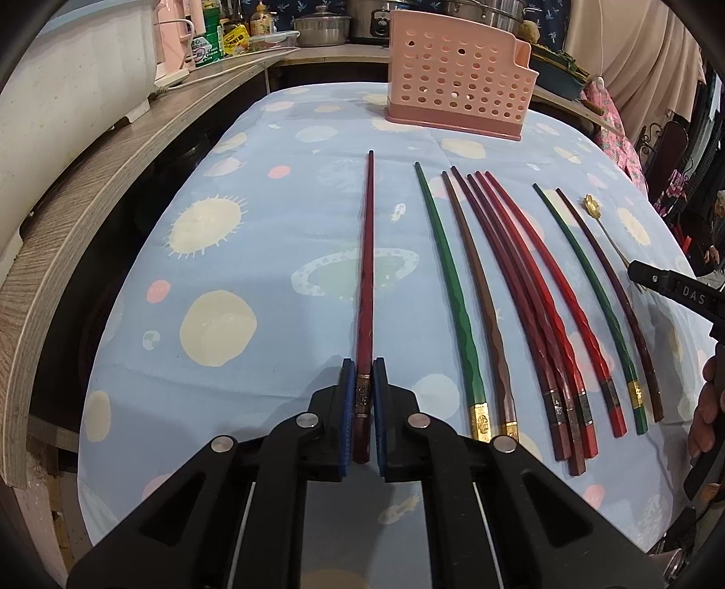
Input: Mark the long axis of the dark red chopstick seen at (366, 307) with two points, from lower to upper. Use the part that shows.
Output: (360, 463) and (371, 150)
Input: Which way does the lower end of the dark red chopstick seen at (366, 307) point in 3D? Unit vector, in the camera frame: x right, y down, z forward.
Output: x=-0.04, y=0.83, z=-0.56
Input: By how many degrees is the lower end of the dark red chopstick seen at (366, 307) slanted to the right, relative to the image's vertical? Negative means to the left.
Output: -2
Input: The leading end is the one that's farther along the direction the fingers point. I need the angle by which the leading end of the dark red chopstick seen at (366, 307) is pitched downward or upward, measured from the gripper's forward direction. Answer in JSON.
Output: {"direction": "up", "degrees": 41}
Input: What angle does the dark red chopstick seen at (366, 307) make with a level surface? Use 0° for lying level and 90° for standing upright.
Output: 1°
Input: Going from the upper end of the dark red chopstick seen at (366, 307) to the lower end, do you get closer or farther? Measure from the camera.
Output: closer
